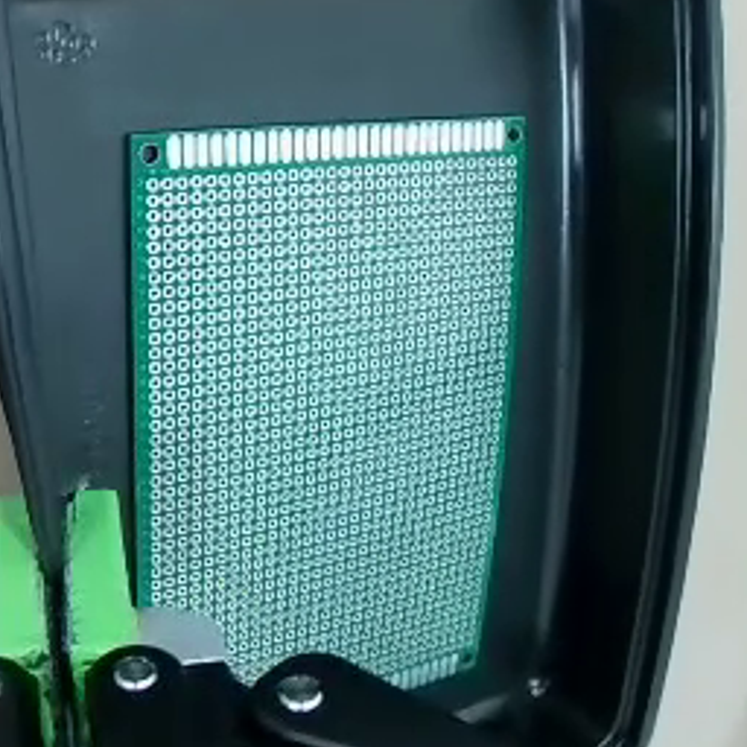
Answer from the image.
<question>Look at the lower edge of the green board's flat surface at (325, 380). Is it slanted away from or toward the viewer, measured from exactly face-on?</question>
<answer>Away</answer>
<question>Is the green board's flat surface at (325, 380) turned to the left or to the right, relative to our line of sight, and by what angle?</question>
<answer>33 deg right</answer>
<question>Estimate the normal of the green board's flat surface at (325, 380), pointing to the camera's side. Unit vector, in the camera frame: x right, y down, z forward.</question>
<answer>(0.55, 0.28, -0.78)</answer>
